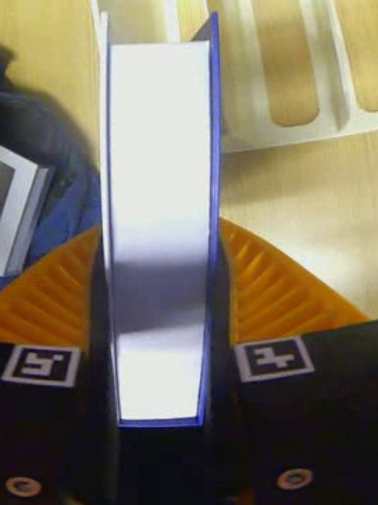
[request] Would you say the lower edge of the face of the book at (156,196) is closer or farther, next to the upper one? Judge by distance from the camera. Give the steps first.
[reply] Normal (right, down, forward): (0.01, 0.32, -0.95)
Result: Farther
